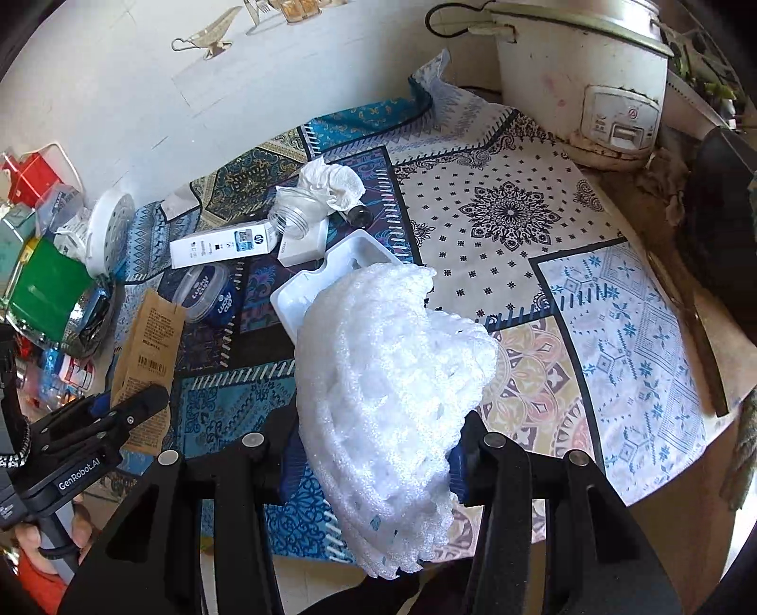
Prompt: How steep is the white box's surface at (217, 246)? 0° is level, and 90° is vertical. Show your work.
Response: Normal (right, down, forward): [0.20, 0.31, -0.93]
Up: [-0.26, -0.49, -0.83]
Result: 55°

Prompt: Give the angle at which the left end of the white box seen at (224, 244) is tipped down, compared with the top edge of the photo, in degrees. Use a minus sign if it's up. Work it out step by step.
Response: Ends: left (170, 255); right (278, 235)
Result: 11

